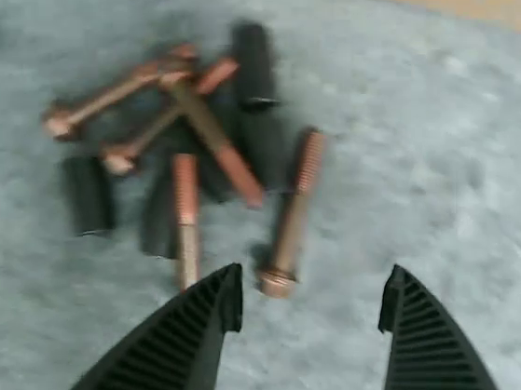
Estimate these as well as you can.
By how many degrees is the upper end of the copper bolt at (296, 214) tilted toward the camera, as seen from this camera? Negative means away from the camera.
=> -4
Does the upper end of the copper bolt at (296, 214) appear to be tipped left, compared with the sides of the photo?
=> No
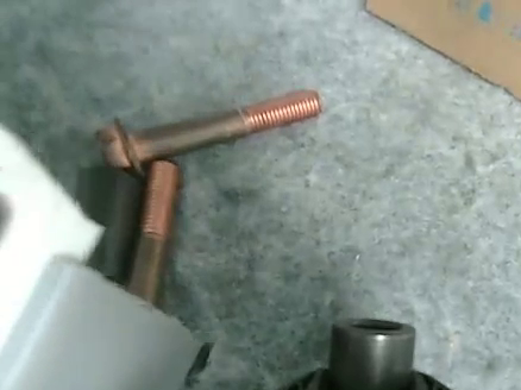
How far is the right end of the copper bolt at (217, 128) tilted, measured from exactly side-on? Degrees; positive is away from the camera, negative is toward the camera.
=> 13
